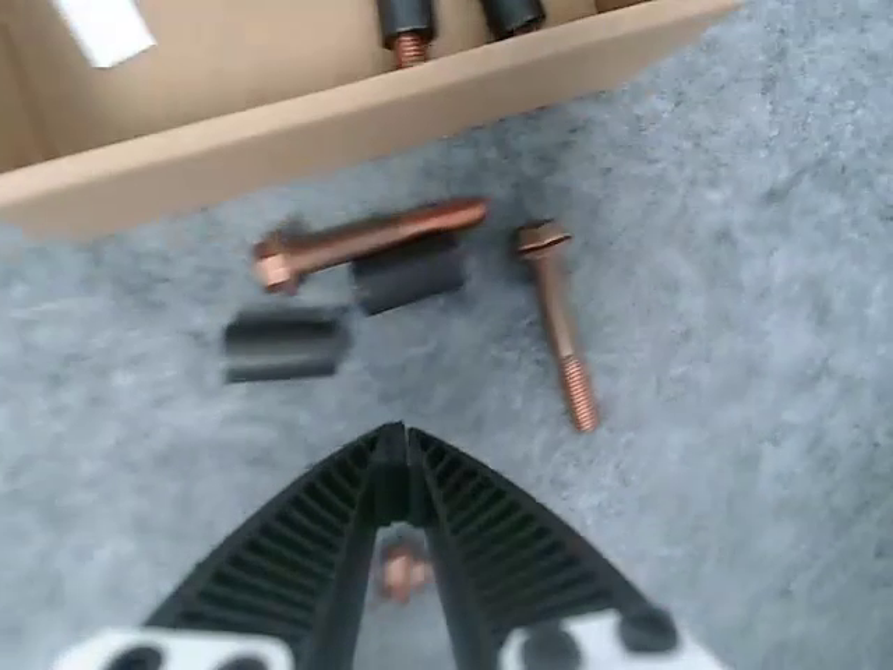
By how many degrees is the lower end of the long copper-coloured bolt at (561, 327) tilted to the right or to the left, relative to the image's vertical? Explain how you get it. Ends: lower (587, 431); upper (535, 223)
Result: 14 deg to the right
